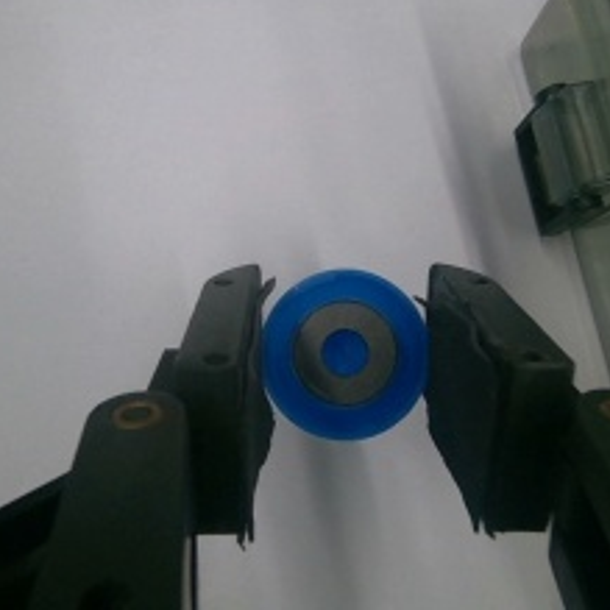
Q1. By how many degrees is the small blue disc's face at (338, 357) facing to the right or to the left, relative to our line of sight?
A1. 3° right.

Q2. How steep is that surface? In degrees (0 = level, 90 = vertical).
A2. 11°.

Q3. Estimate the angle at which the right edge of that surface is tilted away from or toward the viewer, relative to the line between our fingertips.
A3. 1° toward.

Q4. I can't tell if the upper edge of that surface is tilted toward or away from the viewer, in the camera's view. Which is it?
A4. Toward.

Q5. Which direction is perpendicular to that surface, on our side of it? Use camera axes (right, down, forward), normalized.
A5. x=0.01, y=0.07, z=-1.00

